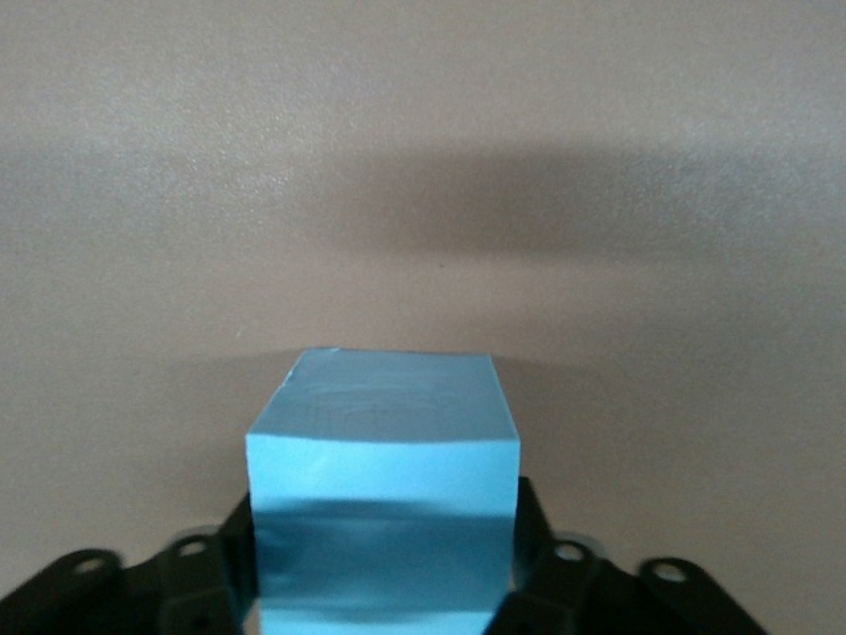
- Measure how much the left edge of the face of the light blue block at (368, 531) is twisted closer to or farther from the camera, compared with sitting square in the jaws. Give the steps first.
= Normal (right, down, forward): [0.03, 0.22, -0.97]
Line between the fingertips: [1.00, -0.02, -0.01]
Result: Closer by 2°
